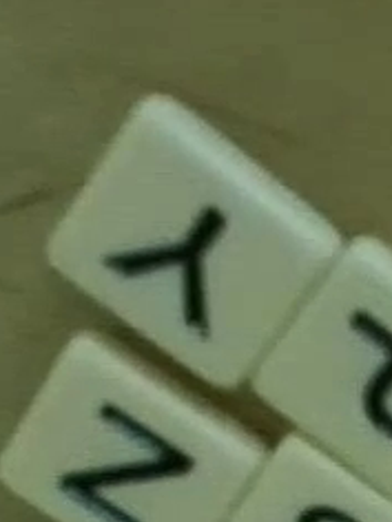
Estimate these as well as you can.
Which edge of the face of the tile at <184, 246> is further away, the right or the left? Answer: Left.
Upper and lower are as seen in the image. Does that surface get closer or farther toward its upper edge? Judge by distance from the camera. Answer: Closer.
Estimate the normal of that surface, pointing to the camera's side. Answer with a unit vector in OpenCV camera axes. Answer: (-0.40, 0.30, -0.86)
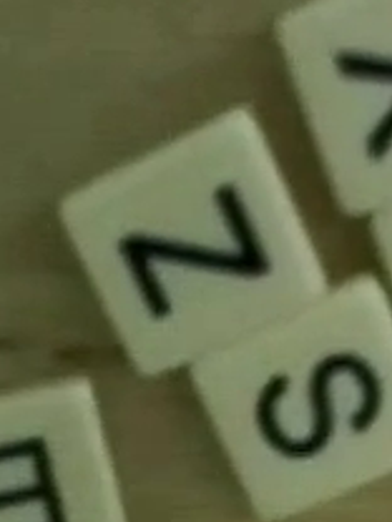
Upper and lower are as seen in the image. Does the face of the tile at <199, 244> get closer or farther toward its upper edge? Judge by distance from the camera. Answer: Closer.
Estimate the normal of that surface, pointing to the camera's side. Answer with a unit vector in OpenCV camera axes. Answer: (0.03, 0.29, -0.96)
